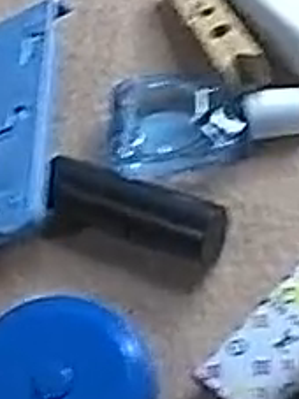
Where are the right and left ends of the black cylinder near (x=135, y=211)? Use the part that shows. (x=226, y=237) and (x=44, y=184)
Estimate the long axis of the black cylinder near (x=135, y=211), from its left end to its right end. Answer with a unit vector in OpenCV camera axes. x=0.87, y=0.25, z=-0.42
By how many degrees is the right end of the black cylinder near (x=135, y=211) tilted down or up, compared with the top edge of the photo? Down by 17 degrees
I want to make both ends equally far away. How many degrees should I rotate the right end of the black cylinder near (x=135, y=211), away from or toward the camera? Turn it away from the camera by 25 degrees
